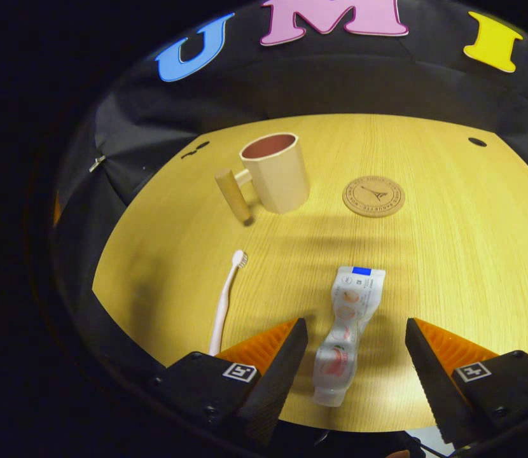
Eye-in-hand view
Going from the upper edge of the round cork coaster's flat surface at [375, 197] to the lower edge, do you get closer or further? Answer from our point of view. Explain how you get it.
Normal (right, down, forward): [-0.38, -0.58, -0.72]
Result: Closer
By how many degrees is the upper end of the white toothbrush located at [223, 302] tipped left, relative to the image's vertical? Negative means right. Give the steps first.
Ends: upper [240, 250]; lower [214, 356]
Result: -14
